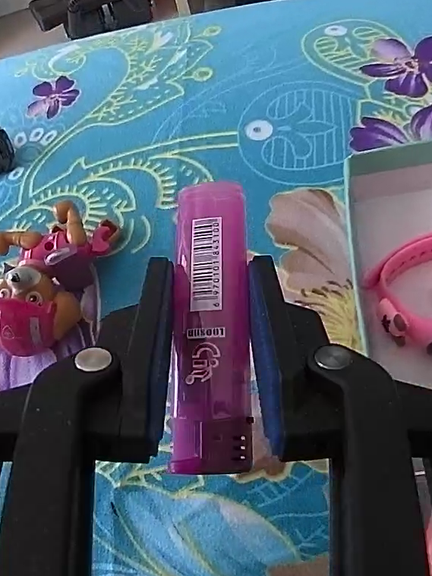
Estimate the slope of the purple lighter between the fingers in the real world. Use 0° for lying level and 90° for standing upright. 8 deg
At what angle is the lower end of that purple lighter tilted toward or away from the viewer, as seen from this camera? 16 deg toward
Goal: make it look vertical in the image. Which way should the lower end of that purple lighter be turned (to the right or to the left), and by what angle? 0 deg
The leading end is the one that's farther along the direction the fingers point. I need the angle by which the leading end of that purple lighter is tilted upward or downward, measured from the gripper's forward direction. 39 deg up
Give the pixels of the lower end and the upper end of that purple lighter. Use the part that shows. [209, 474] and [211, 182]
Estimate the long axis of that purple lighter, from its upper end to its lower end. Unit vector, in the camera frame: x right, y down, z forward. [0.00, 0.94, -0.34]
